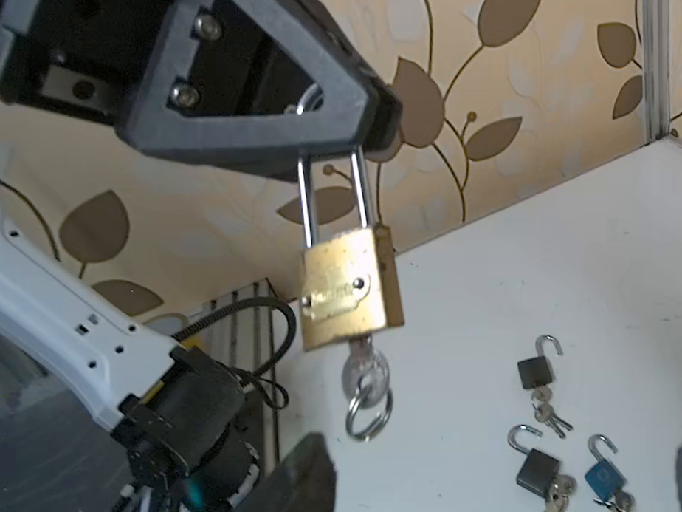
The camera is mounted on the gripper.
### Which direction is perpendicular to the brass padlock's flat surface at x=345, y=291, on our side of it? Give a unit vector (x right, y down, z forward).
(-0.63, -0.03, -0.78)

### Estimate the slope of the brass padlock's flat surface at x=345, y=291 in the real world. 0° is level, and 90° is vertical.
50 deg

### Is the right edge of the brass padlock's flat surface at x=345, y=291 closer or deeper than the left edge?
closer

